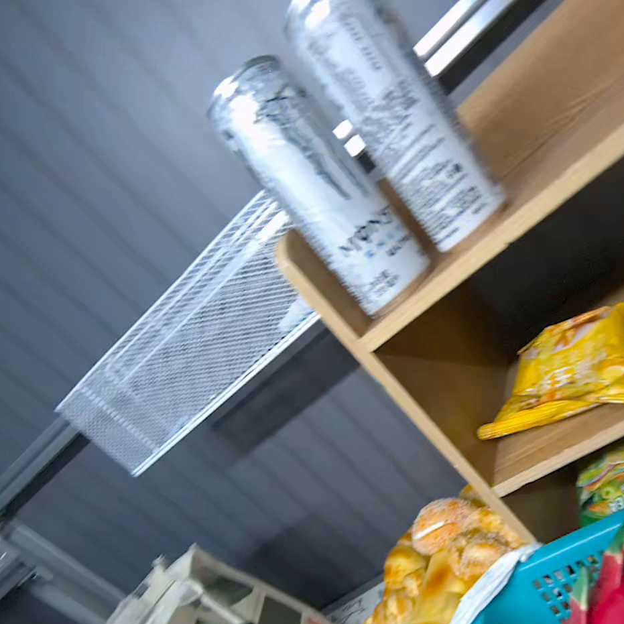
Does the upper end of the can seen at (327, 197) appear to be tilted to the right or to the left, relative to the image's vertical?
Left
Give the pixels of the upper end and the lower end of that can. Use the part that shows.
(233, 72) and (402, 296)
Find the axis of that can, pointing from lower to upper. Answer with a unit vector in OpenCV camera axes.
(-0.64, -0.77, 0.01)
